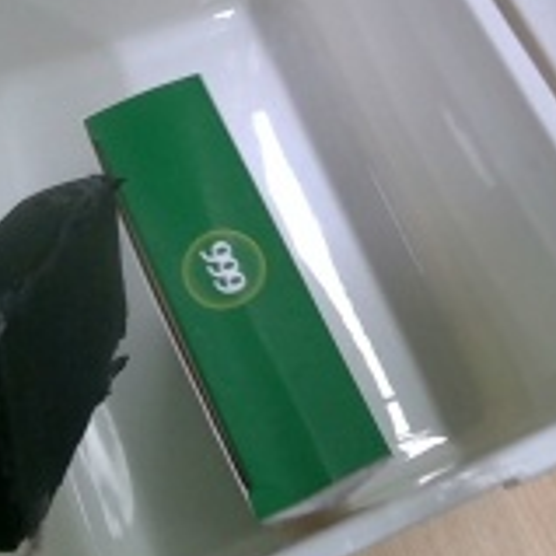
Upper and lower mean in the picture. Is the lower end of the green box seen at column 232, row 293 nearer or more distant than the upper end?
Nearer.
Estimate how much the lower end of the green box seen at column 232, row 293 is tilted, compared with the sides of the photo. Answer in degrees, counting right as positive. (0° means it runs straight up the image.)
24
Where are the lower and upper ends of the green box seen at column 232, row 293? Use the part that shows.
column 324, row 503 and column 144, row 93
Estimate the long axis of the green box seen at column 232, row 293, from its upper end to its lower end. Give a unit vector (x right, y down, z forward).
[0.41, 0.86, -0.31]
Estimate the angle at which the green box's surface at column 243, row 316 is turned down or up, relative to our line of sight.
16 deg up.
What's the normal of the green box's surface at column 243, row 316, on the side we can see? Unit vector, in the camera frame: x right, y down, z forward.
[-0.04, -0.32, -0.95]
